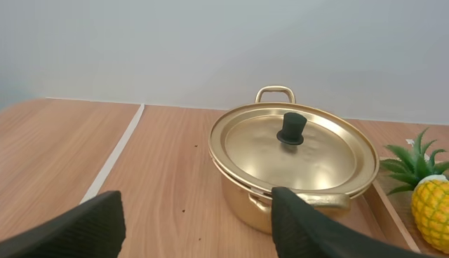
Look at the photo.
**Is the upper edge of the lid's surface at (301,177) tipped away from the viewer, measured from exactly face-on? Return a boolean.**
true

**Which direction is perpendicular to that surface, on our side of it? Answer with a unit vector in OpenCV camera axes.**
x=0.04, y=-0.86, z=-0.52

